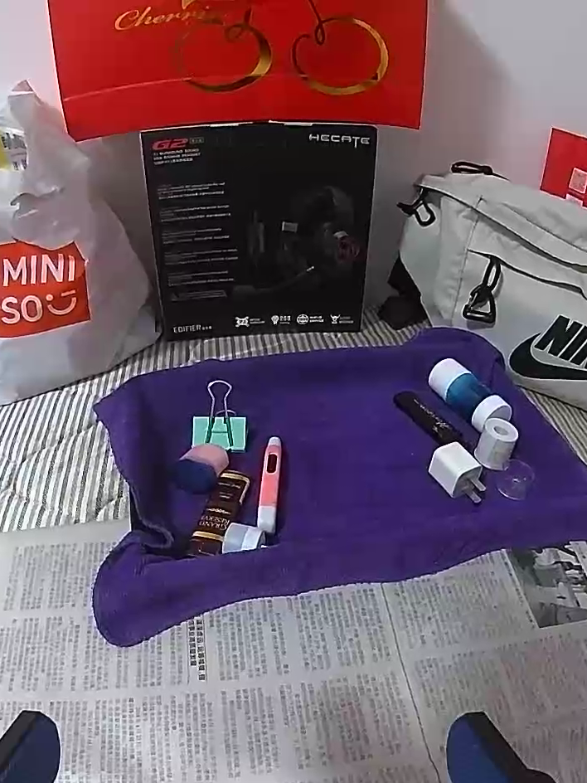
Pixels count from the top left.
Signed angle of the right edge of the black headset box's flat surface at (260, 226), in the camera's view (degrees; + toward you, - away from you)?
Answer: -6
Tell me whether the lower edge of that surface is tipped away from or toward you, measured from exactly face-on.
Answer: away from me
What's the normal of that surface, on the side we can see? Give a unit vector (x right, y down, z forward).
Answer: (0.14, 0.57, -0.81)
